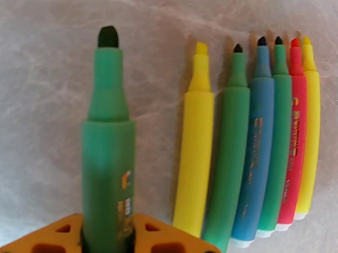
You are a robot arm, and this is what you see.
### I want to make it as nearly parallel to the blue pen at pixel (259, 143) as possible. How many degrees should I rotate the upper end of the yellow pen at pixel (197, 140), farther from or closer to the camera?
turn it farther from the camera by 2 deg

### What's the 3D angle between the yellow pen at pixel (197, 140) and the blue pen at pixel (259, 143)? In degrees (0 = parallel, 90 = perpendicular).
4 deg

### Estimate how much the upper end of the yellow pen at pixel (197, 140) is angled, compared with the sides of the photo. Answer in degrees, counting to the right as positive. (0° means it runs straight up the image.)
4

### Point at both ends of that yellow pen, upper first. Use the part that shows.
(199, 42) and (185, 236)

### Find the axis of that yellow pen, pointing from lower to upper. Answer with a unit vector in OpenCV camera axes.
[0.06, -1.00, 0.01]

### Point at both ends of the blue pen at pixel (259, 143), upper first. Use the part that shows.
(261, 36) and (239, 247)

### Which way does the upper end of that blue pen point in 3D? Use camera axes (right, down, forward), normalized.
[0.11, -0.99, 0.05]

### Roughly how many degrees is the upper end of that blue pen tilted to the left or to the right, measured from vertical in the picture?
right by 6 deg

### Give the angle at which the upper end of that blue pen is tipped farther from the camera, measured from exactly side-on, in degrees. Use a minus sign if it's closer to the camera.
1

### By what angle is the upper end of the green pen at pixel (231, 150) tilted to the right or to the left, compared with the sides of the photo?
right by 8 deg

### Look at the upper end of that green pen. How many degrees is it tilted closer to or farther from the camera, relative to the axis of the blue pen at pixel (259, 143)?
0 deg

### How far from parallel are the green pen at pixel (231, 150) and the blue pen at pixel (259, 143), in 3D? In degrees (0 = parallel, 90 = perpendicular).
1 deg

